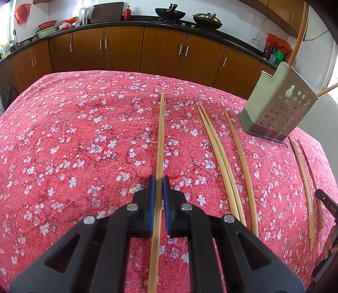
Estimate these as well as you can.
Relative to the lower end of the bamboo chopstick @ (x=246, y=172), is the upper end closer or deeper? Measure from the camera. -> Deeper
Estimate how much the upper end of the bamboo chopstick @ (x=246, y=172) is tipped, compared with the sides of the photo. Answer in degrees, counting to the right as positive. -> -14
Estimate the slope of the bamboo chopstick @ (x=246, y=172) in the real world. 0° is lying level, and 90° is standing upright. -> 1 deg
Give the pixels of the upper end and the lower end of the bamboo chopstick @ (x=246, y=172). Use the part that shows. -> (x=224, y=108) and (x=255, y=237)
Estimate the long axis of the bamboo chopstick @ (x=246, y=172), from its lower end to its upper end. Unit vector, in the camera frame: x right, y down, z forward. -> (0.05, -0.76, 0.65)
